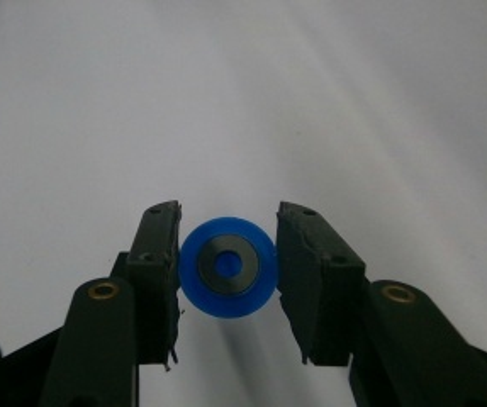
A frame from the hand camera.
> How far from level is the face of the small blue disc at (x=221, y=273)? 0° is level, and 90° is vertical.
17°
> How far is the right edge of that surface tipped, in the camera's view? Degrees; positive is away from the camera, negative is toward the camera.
-6
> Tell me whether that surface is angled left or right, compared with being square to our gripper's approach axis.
Left
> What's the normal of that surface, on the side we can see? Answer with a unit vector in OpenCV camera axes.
(-0.04, -0.15, -0.99)
